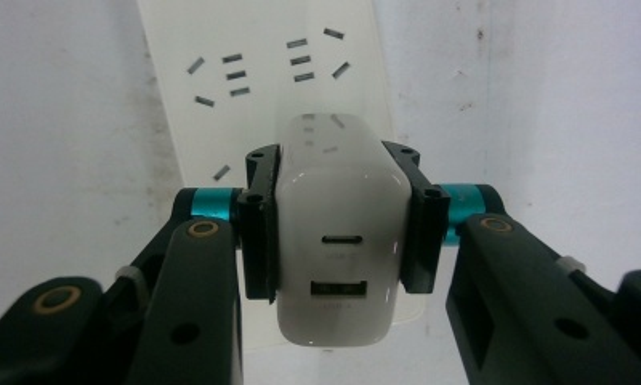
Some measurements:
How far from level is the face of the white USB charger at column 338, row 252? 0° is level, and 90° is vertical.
12°
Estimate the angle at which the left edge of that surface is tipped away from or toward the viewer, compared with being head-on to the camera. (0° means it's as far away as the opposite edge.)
7° toward
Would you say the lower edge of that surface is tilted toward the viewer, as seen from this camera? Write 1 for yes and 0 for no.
0
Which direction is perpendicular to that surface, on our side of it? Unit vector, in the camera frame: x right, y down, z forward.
(0.06, 0.35, -0.93)
